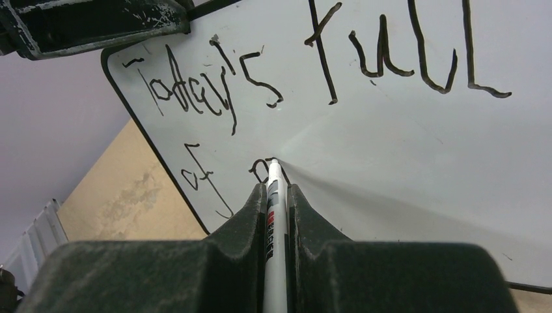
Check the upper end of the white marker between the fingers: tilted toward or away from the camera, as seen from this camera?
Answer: Away
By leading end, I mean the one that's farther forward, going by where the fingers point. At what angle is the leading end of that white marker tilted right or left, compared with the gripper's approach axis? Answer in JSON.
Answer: {"direction": "none", "degrees": 0}
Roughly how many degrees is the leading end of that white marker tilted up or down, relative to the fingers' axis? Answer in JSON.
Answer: {"direction": "down", "degrees": 26}
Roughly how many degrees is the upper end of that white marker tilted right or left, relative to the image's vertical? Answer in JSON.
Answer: {"direction": "right", "degrees": 1}
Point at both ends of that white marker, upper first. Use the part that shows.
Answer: [276, 160] and [275, 312]
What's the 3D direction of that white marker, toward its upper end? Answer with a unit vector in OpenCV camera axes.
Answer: (0.01, -0.34, 0.94)
